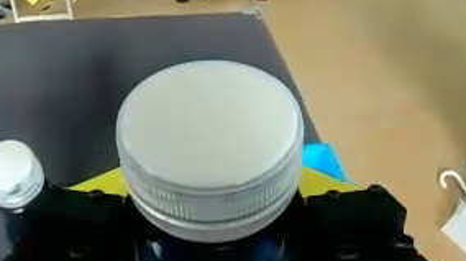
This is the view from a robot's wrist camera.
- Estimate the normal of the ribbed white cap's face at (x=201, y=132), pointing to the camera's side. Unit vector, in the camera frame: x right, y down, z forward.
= (0.02, -0.61, -0.79)
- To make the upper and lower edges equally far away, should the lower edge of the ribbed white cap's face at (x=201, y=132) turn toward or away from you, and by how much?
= turn it away from me by 37 deg
